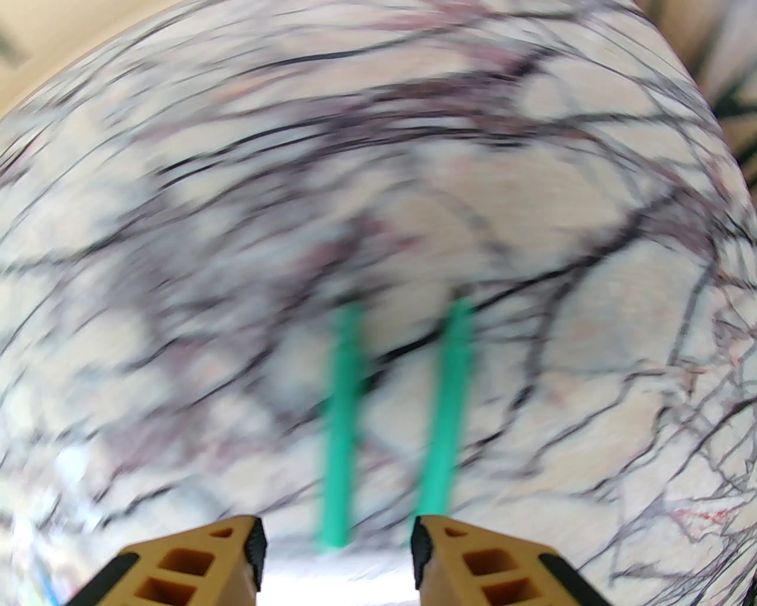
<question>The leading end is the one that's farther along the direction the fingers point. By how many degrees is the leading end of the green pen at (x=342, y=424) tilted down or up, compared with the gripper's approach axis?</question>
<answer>52 degrees up</answer>
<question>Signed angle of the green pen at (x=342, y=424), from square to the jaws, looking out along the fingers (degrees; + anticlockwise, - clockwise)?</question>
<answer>-5</answer>
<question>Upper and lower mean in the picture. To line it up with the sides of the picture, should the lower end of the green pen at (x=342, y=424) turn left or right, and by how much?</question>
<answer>turn it 3 degrees right</answer>
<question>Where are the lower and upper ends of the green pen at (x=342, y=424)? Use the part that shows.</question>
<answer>(x=334, y=549) and (x=349, y=296)</answer>
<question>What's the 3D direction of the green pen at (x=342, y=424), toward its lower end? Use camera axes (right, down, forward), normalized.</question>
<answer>[-0.04, 0.98, -0.20]</answer>
